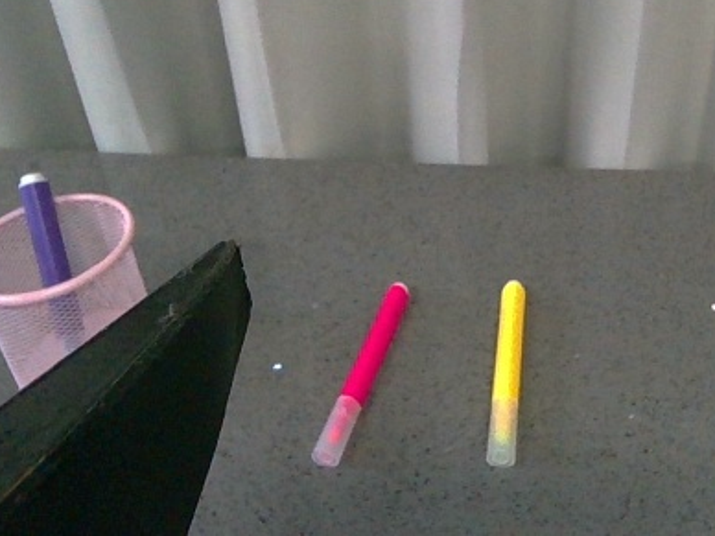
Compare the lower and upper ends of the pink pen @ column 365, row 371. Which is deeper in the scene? the upper end
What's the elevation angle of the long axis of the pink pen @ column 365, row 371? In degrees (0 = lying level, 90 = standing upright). 1 degree
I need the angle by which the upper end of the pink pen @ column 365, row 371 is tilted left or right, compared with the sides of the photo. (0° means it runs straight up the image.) right by 24 degrees
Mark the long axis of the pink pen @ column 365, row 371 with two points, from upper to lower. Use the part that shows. column 404, row 284 and column 322, row 466
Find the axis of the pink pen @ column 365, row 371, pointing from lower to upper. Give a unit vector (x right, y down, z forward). x=0.35, y=-0.64, z=0.68
